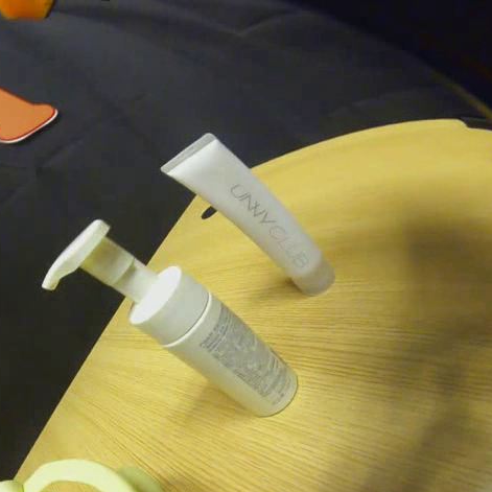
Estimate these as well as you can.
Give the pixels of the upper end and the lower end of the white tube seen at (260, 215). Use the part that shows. (183, 149) and (324, 290)
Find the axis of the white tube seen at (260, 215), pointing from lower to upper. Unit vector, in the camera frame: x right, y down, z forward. x=-0.60, y=-0.66, z=-0.45
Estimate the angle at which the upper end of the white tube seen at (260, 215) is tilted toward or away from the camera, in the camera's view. Toward by 26 degrees
